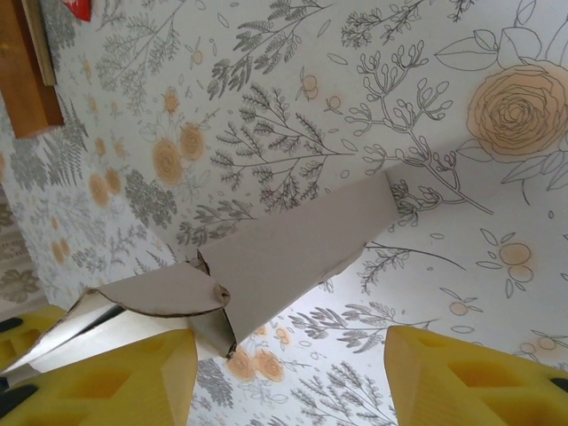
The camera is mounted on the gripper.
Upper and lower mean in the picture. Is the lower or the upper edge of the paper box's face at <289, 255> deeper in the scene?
The upper edge.
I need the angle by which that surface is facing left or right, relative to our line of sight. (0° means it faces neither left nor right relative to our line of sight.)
47° right.
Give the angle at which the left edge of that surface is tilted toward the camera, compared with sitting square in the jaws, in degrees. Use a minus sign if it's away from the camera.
46
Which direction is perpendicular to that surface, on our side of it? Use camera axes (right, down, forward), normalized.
(0.71, -0.30, -0.64)
